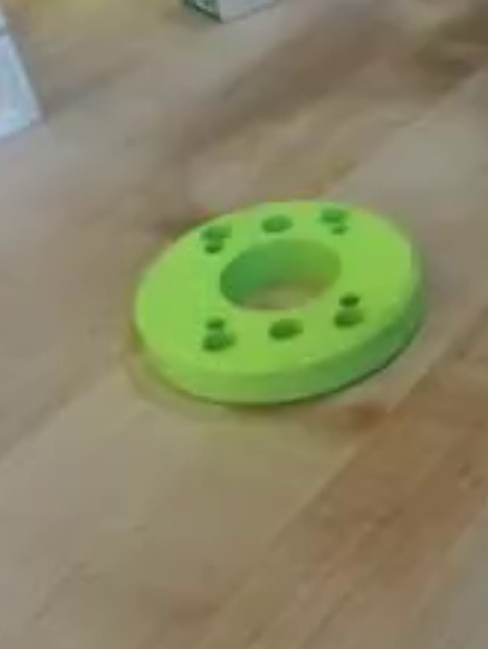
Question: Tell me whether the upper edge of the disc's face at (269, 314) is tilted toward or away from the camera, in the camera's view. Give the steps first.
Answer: Normal (right, down, forward): [-0.21, -0.72, -0.66]
Result: Away

